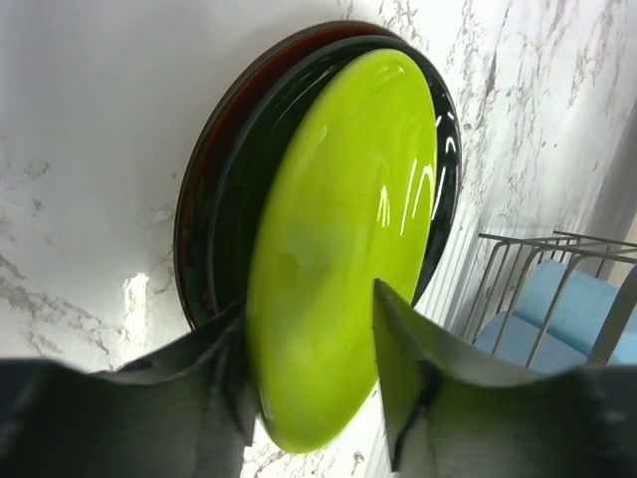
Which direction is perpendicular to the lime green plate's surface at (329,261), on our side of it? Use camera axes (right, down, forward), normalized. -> (0.79, 0.20, -0.58)
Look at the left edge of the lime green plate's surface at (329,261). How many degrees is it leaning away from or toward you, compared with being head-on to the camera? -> Toward me by 56 degrees
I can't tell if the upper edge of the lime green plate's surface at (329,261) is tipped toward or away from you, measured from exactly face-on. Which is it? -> Toward me
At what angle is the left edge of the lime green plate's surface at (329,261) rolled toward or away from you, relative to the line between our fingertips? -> Toward me by 53 degrees
